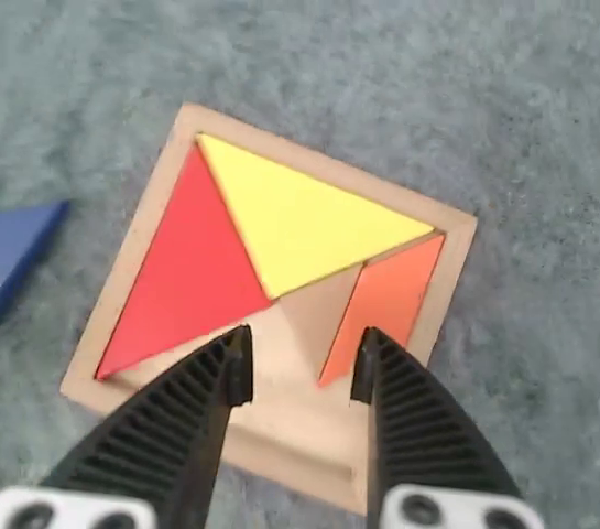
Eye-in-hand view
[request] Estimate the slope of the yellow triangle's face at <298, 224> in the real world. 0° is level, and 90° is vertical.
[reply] 3 deg
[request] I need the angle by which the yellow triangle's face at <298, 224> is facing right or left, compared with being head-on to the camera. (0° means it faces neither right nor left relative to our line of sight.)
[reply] 5 deg right
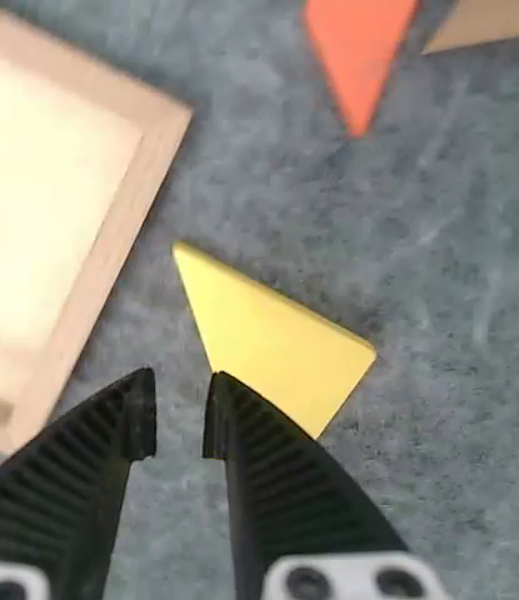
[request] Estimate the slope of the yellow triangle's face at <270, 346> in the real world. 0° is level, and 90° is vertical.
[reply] 4 deg
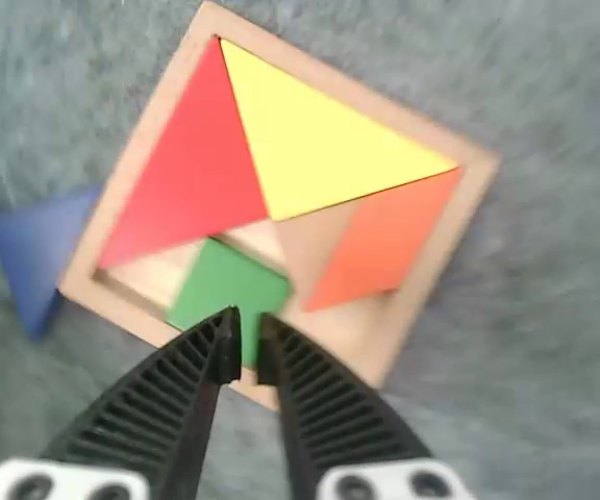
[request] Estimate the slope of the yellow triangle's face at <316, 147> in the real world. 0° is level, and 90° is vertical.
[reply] 1 deg
